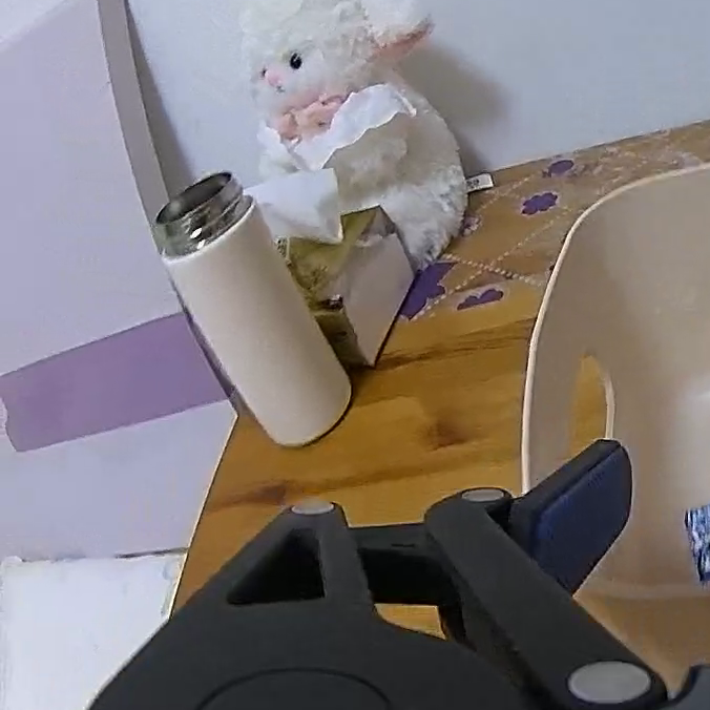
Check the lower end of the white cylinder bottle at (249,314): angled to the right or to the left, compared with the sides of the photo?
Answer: to the right
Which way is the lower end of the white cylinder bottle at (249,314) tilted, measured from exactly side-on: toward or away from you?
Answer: away from me
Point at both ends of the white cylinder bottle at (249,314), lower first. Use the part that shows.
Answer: (325,432) and (184,190)
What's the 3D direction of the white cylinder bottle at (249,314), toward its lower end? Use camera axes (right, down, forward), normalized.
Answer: x=0.46, y=0.73, z=0.50
